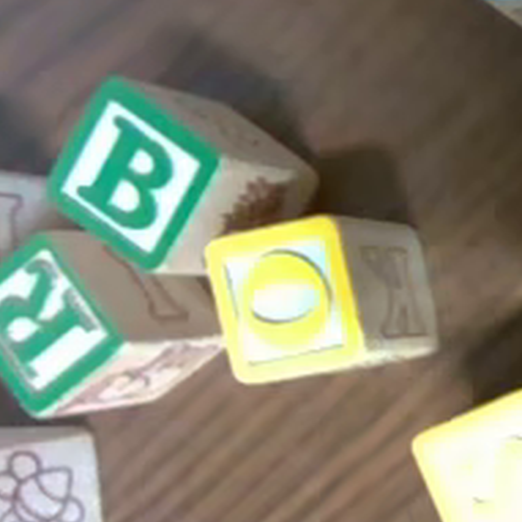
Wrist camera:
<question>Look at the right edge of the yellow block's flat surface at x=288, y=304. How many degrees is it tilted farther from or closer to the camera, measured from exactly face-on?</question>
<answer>36° closer</answer>
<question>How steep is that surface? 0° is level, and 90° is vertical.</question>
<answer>1°</answer>
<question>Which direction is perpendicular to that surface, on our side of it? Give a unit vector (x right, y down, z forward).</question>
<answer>(-0.61, -0.02, -0.80)</answer>
